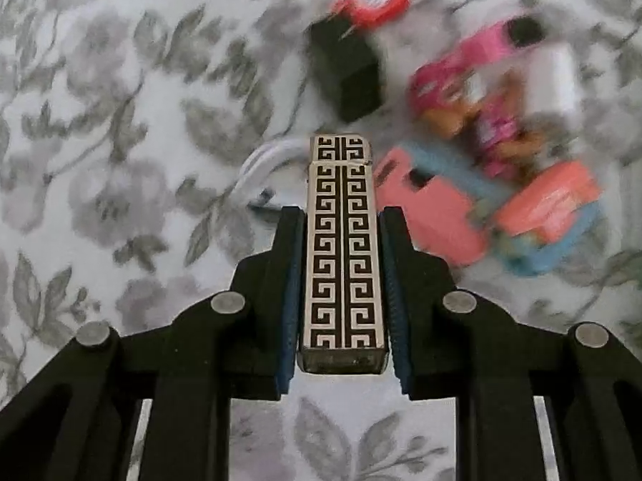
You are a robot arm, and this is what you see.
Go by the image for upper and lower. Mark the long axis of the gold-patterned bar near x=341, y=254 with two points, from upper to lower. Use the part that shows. x=338, y=134 and x=343, y=374
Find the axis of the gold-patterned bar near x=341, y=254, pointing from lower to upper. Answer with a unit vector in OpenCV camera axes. [0.02, -0.75, 0.66]
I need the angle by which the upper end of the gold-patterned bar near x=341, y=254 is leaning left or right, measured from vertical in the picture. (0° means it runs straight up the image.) 1 deg left
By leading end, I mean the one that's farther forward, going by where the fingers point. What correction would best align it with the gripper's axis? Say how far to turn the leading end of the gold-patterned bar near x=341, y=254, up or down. turn it 16 deg down
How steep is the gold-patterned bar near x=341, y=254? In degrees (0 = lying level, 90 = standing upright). 33 deg
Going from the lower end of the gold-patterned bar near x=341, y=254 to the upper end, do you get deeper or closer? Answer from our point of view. deeper
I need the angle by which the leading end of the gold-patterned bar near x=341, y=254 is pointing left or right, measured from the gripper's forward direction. 0 deg
